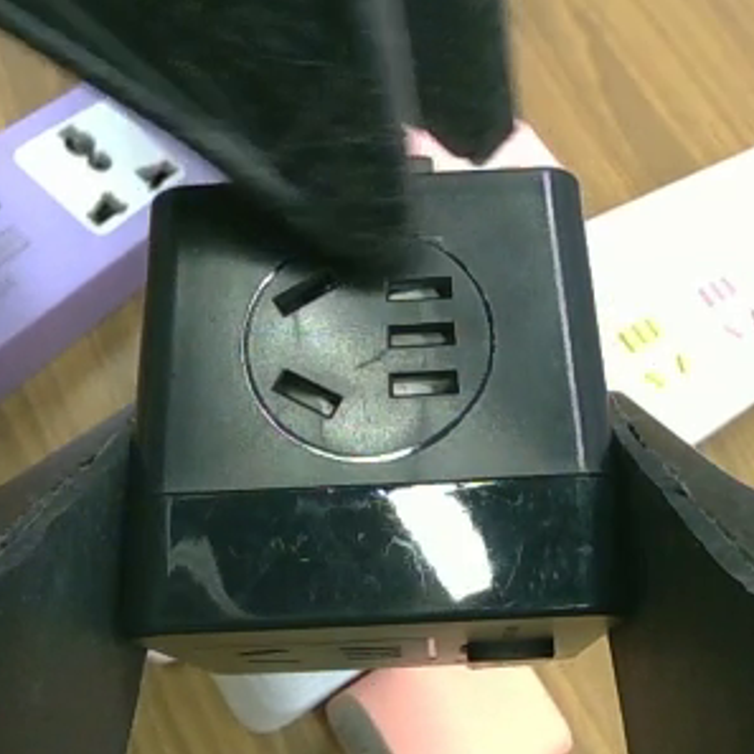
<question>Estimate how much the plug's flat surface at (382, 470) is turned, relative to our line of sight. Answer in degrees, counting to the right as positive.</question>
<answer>-3</answer>
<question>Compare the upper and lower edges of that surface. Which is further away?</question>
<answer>The upper edge</answer>
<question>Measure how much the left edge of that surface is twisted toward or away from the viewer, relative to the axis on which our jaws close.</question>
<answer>0 degrees</answer>
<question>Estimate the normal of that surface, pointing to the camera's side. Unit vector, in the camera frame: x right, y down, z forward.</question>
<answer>x=-0.05, y=-0.31, z=-0.95</answer>
